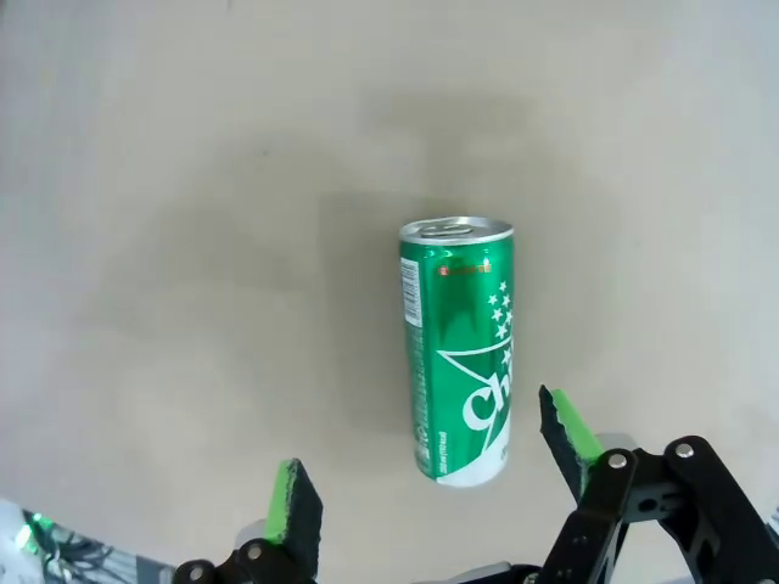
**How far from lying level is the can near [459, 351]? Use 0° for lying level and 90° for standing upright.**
3 deg

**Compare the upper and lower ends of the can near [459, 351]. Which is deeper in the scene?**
Lower

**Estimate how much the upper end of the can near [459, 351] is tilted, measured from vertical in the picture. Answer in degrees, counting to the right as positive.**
-3

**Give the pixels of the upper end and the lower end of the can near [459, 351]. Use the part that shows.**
[450, 217] and [463, 487]

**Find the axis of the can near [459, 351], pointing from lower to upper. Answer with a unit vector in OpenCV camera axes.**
x=-0.11, y=-0.95, z=-0.30

